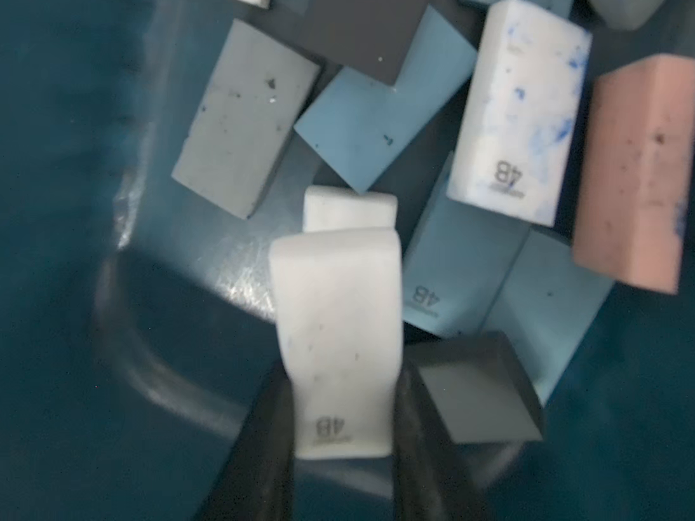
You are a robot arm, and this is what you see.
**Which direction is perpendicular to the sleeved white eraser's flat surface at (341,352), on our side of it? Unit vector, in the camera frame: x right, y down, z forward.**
(0.00, 0.41, -0.91)

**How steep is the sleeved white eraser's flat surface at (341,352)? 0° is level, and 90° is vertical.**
6 deg

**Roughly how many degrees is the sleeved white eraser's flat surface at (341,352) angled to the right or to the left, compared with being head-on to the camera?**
1 deg left

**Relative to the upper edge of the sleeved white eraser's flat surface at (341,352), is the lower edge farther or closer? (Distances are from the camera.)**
farther

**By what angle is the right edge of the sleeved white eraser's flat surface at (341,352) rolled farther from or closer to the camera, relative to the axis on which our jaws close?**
0 deg

